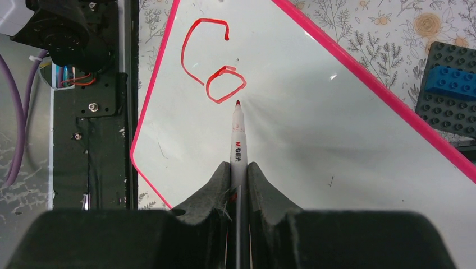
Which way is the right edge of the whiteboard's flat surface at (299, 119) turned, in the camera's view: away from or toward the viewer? toward
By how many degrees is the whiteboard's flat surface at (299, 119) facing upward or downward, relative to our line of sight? down by 23 degrees
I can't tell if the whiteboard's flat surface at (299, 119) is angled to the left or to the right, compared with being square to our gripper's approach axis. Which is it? left
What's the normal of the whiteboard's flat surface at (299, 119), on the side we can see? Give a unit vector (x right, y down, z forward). x=-0.55, y=0.41, z=-0.73
